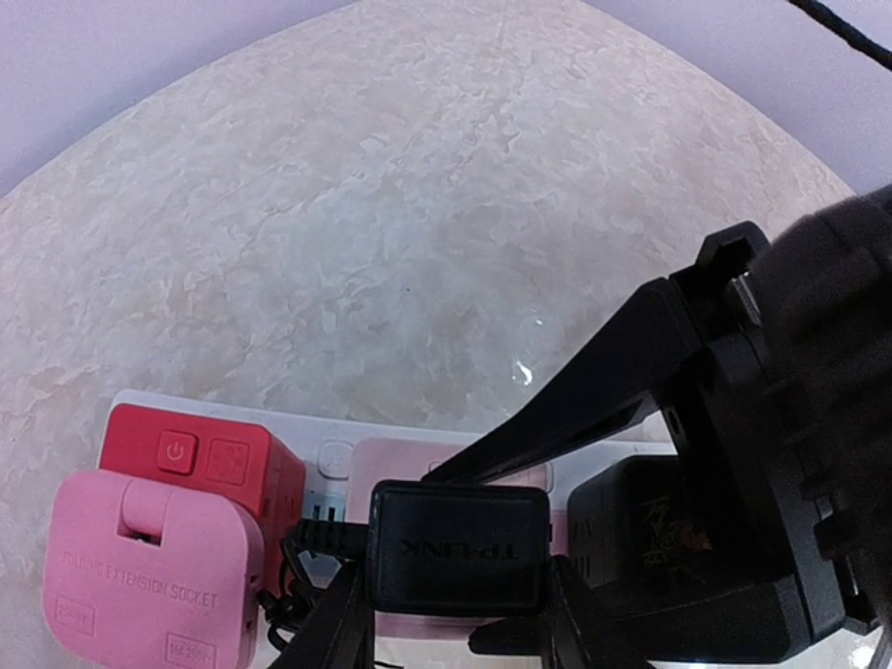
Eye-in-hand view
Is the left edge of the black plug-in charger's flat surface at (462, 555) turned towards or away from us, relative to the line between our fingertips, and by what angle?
towards by 2 degrees

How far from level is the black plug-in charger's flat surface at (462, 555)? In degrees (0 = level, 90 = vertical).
6 degrees

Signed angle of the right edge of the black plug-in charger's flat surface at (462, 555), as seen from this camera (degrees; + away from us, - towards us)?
3

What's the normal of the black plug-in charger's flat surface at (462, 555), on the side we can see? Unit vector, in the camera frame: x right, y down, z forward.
(0.02, -0.41, -0.91)

